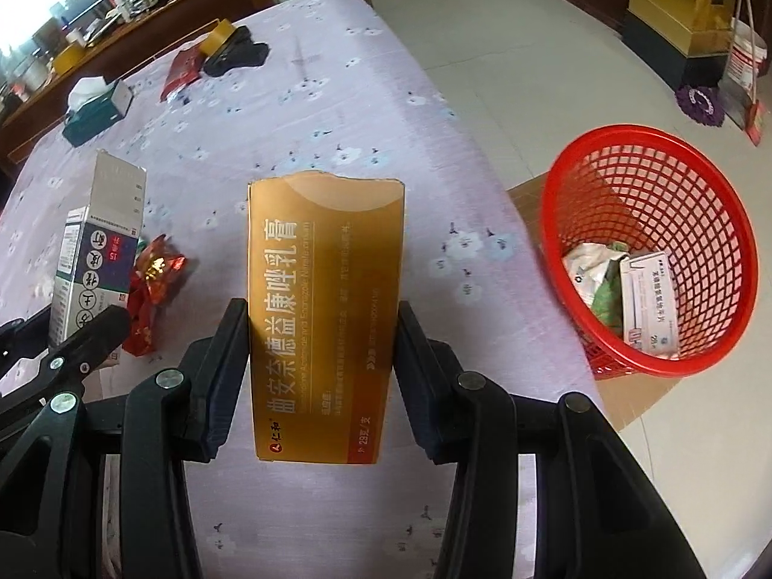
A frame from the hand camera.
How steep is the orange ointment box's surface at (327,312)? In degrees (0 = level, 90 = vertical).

44°

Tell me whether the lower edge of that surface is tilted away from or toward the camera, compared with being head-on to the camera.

away from the camera

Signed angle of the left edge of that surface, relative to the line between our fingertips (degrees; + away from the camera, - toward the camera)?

7

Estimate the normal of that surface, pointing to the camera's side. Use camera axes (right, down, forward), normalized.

(0.07, 0.31, -0.95)

